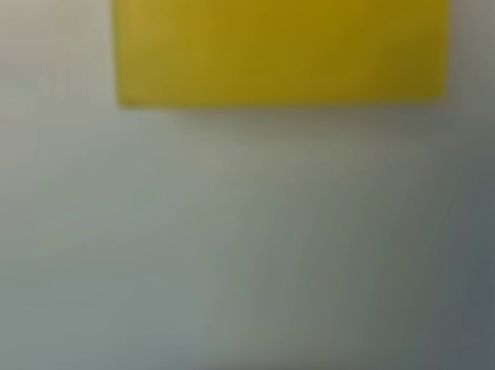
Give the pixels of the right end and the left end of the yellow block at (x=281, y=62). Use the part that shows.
(x=447, y=63) and (x=118, y=59)
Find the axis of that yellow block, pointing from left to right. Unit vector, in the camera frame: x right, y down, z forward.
x=1.00, y=0.01, z=0.06
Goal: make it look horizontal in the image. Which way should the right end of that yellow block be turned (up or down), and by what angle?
turn it 1 deg up
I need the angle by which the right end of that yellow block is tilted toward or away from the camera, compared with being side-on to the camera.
5 deg away
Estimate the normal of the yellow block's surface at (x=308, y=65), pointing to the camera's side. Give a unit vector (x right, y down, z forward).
x=0.07, y=0.08, z=-0.99
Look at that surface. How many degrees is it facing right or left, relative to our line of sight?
8 deg right
